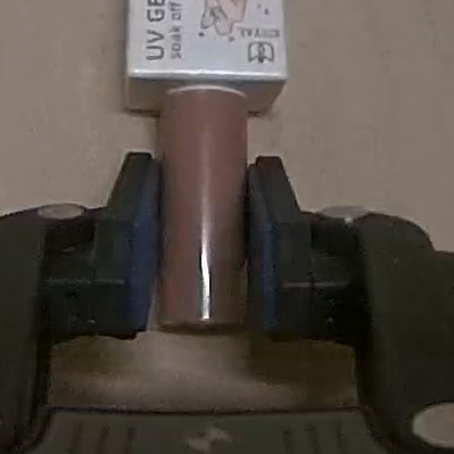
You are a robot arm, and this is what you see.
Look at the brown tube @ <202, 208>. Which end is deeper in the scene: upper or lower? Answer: upper
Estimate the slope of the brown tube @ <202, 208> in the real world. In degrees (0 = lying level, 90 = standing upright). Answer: 9 degrees
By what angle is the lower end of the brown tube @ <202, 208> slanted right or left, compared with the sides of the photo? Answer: 1 degree left
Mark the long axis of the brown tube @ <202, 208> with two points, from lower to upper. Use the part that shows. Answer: <201, 328> and <203, 87>
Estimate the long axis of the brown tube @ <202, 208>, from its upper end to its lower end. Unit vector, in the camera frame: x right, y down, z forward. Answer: (0.00, 0.94, -0.33)
